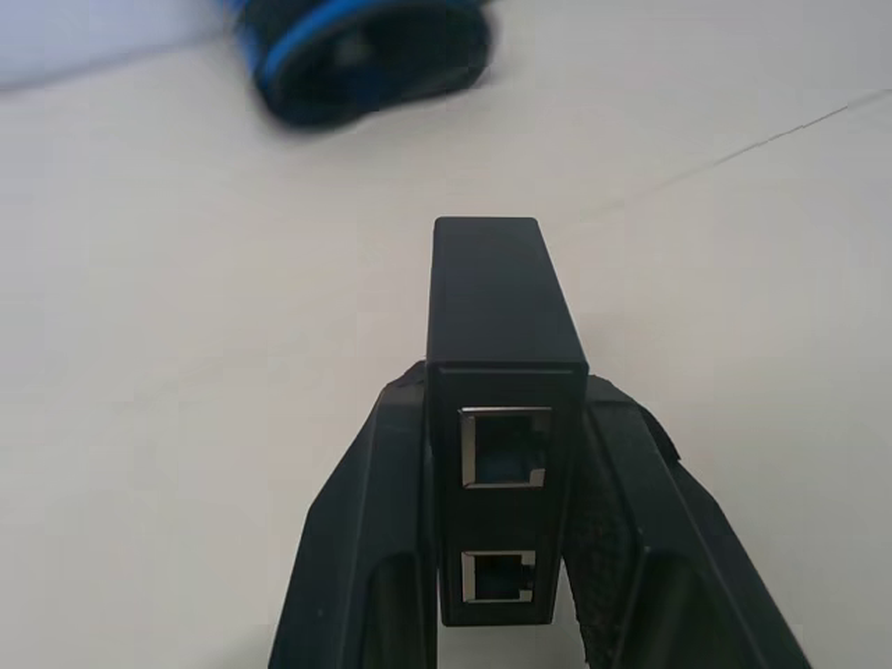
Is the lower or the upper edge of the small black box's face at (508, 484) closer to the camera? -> Upper.
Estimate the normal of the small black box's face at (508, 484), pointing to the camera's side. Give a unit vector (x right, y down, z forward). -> x=-0.03, y=0.44, z=-0.90
